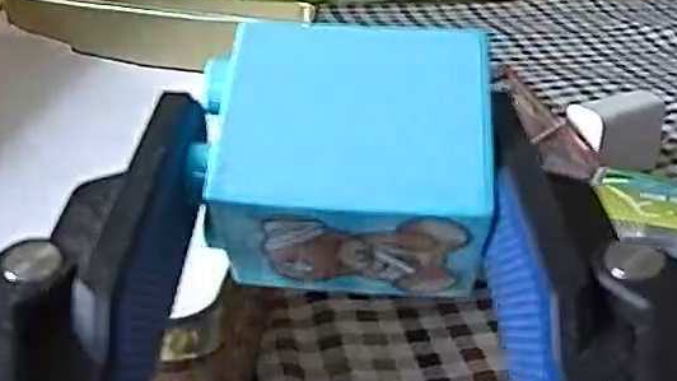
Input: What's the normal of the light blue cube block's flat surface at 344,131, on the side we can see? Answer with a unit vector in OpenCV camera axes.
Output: [-0.03, -0.45, -0.89]
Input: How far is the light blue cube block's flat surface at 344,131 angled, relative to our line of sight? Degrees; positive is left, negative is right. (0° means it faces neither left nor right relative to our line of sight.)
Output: 2
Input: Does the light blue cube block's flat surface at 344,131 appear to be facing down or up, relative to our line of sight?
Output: up
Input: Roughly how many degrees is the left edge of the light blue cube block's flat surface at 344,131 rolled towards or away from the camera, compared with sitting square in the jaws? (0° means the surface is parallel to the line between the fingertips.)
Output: away from the camera by 3 deg
